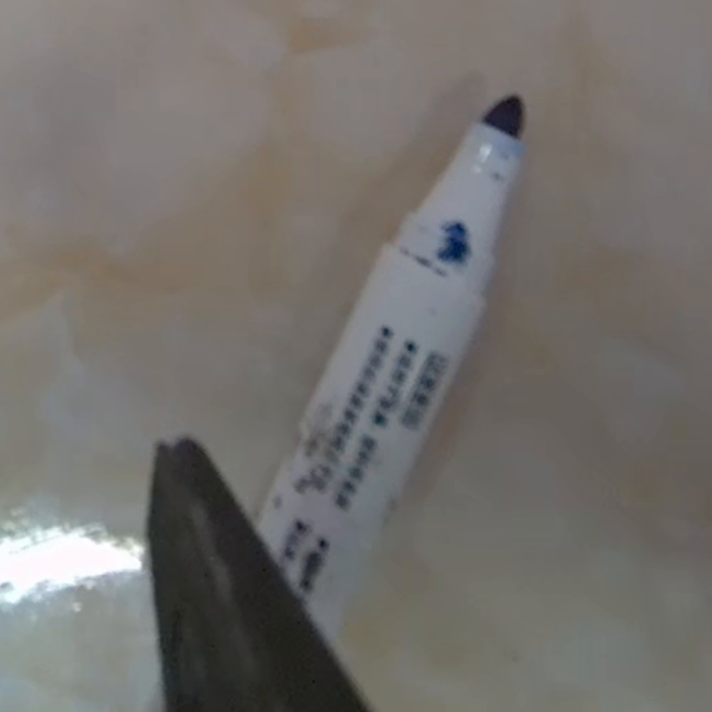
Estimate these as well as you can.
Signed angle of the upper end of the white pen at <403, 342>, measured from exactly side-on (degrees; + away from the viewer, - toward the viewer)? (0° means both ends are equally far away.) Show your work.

Ends: upper <518, 96>; lower <282, 601>
Axis, lower to upper (right, down, forward): [0.48, -0.87, -0.08]
Result: -3

